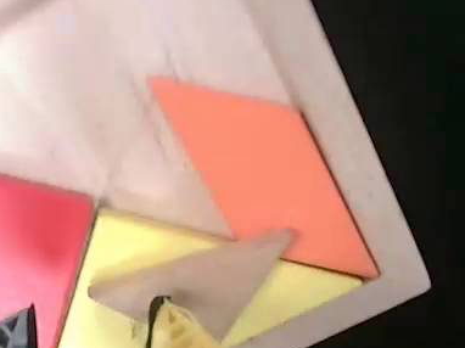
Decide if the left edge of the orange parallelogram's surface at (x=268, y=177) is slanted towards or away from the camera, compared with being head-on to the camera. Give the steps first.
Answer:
Normal (right, down, forward): x=0.21, y=0.21, z=-0.95
Result: Towards.
